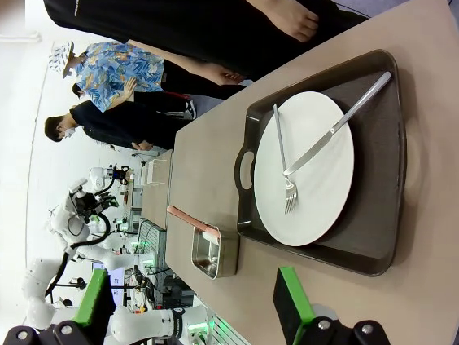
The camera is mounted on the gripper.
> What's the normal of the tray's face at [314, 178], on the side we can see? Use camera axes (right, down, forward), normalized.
(-0.86, -0.11, -0.50)
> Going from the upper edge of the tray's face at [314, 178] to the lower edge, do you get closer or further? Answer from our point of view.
Closer.
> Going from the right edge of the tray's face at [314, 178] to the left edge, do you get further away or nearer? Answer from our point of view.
Further away.
